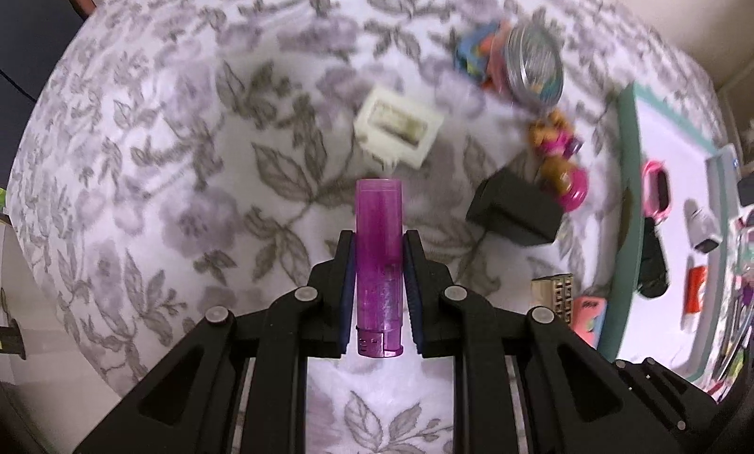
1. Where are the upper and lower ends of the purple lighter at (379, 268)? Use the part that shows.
(378, 179) and (379, 357)
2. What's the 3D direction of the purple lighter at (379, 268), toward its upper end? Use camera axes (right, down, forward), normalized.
x=0.00, y=-1.00, z=-0.04
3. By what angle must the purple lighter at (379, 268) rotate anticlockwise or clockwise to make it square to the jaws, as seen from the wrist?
0°.
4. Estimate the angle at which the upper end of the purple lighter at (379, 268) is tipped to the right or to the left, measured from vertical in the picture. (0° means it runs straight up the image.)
0°.
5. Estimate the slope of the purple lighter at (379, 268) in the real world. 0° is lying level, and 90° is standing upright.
10°.
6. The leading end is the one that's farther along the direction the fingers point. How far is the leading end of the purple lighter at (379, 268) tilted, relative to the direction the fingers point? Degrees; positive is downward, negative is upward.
-65
